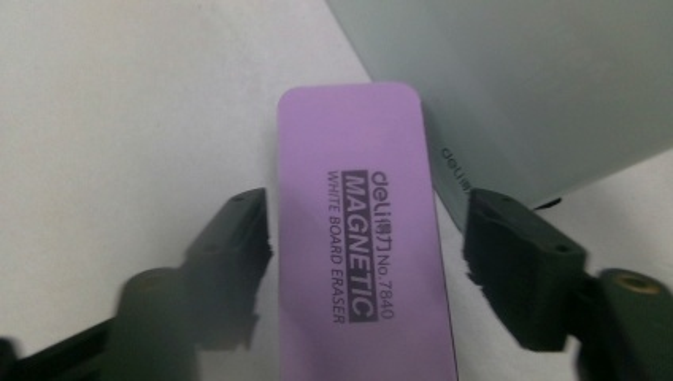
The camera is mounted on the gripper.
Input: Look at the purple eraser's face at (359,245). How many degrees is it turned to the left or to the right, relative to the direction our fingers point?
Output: left by 2°
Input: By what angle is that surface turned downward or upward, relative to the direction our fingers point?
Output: up by 33°
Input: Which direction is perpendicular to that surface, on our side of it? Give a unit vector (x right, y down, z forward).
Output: (-0.02, -0.26, -0.96)
